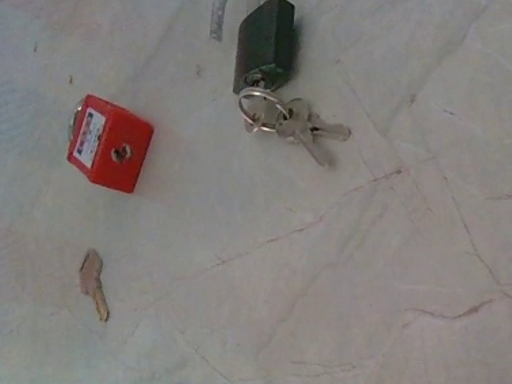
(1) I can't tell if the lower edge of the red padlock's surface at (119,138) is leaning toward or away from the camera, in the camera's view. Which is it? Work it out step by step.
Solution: Normal (right, down, forward): (0.44, 0.24, -0.86)
Result: Away.
